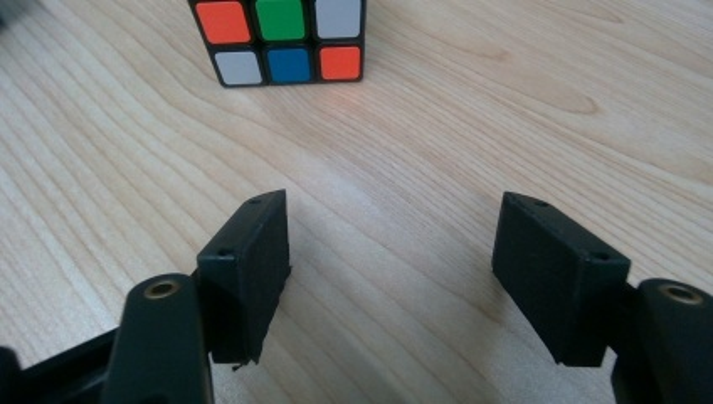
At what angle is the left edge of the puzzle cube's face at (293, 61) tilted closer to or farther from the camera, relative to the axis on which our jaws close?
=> 5° closer to the camera.
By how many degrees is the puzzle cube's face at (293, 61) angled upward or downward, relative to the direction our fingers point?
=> 40° downward.
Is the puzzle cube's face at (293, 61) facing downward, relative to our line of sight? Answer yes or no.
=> Yes.
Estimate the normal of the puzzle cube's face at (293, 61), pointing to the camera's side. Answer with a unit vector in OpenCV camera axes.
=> [0.08, 0.84, -0.53]
